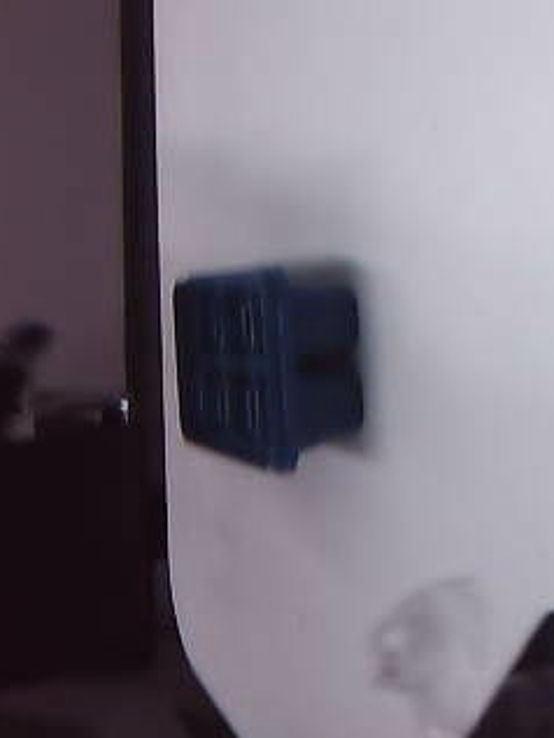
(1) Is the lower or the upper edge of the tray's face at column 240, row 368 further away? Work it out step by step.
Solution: Normal (right, down, forward): (-0.92, 0.12, -0.36)
Result: lower
